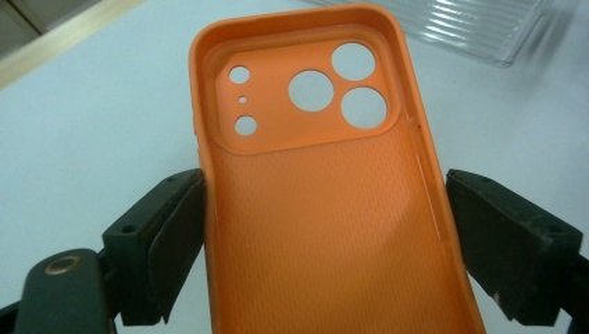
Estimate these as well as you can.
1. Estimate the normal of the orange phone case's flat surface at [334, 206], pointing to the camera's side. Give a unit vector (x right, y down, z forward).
x=-0.03, y=-0.23, z=-0.97
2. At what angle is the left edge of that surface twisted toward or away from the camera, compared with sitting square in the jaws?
2 degrees away
